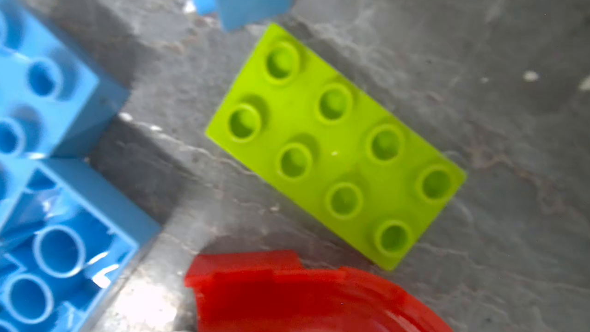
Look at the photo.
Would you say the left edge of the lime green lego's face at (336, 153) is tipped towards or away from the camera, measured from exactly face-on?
Towards the camera
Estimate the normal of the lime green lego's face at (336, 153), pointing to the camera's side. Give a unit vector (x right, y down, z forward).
[0.12, 0.03, -0.99]
